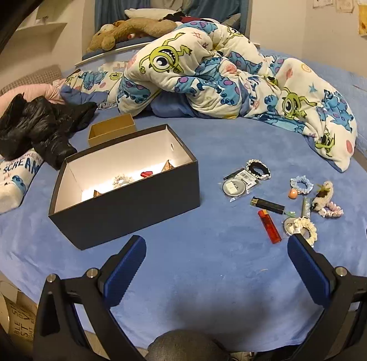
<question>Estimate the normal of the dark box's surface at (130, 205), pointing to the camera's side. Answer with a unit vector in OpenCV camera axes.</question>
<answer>(0.38, 0.59, -0.71)</answer>
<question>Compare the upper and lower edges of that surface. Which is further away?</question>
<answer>Lower.</answer>
